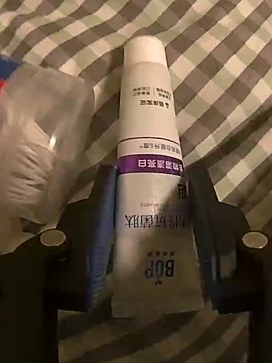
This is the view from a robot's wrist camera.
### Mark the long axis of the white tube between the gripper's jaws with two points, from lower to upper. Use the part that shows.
(160, 315) and (141, 36)

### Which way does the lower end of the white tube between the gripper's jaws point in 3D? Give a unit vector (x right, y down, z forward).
(0.04, 0.91, -0.41)

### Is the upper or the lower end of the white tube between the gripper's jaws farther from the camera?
upper

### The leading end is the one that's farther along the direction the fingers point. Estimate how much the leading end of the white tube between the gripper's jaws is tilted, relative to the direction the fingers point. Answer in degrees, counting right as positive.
-5

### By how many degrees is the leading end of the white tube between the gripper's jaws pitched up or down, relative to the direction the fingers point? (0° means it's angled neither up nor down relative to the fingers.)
up by 35 degrees

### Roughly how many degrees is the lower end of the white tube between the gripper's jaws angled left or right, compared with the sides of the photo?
right by 4 degrees

